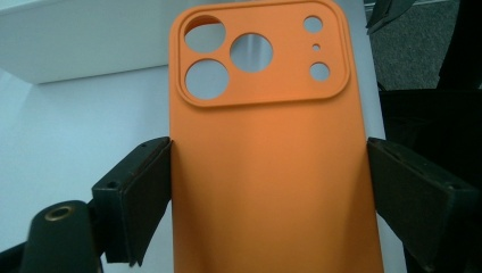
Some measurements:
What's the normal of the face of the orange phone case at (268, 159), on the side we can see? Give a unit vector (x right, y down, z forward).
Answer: (-0.03, -0.14, -0.99)
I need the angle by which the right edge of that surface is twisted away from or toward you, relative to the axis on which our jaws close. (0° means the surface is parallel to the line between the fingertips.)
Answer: 2° toward
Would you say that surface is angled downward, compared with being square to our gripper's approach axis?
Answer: No
